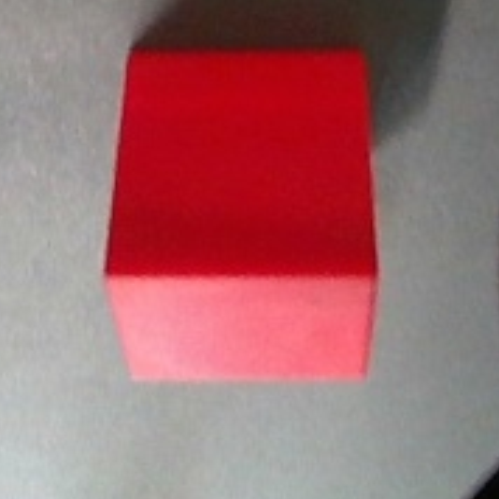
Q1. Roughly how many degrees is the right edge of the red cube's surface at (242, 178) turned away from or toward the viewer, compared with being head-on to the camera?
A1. toward by 2 degrees

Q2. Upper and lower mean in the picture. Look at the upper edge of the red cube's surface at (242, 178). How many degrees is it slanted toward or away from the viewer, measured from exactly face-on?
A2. away by 34 degrees

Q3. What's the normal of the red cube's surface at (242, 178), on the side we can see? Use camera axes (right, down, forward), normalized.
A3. [-0.02, -0.50, -0.86]

